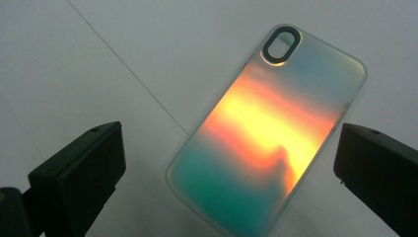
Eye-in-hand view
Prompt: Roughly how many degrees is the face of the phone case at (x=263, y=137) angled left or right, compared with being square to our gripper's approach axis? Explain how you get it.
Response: Normal (right, down, forward): [-0.06, -0.23, -0.97]
Fingers: [-0.01, -0.31, 0.95]
Result: 4 deg left

